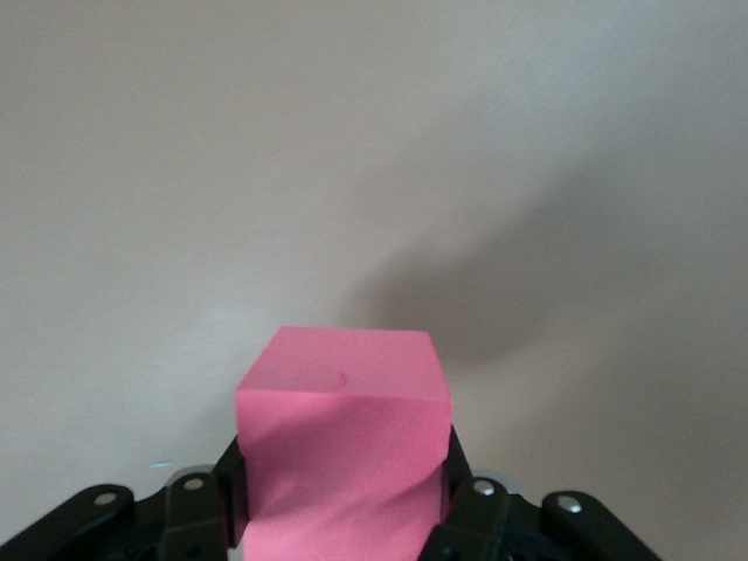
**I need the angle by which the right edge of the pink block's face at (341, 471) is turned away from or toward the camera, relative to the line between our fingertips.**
1° away from the camera

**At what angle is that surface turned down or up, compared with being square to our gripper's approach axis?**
6° down

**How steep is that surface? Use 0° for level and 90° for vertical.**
6°

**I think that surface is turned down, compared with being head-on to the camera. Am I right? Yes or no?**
yes

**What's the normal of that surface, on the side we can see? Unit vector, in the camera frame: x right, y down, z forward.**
(0.01, 0.18, -0.98)

